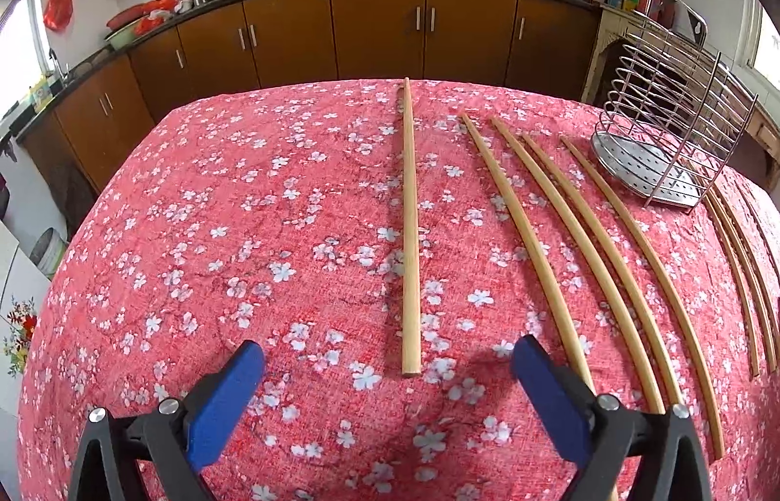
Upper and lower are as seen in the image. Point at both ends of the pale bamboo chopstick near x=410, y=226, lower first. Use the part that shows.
x=410, y=376 and x=407, y=77

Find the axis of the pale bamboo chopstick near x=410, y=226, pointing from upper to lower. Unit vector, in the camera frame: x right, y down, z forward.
x=-0.03, y=0.81, z=-0.59

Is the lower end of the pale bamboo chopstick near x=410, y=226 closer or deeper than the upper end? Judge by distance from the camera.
closer

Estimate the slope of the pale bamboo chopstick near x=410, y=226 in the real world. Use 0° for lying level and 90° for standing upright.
0°

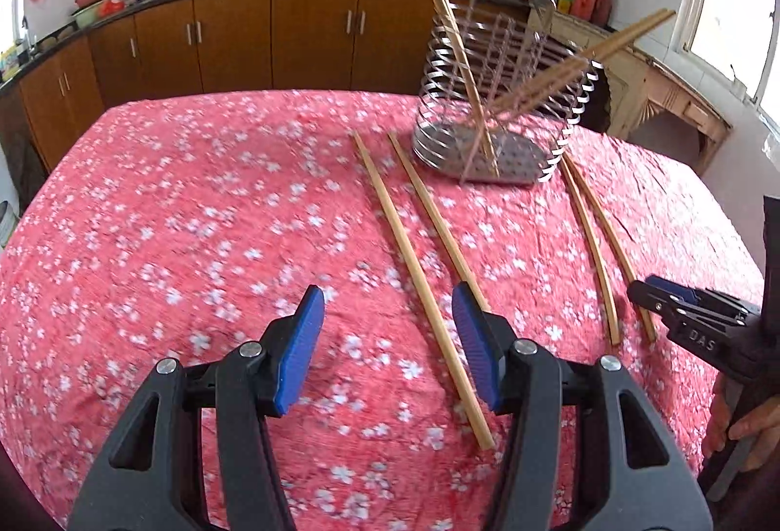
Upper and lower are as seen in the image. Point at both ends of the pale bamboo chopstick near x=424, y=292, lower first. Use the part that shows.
x=490, y=448 and x=356, y=132

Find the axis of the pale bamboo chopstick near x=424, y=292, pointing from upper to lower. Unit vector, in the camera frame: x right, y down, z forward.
x=0.30, y=0.81, z=-0.50

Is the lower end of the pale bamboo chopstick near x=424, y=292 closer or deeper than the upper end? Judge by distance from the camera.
closer

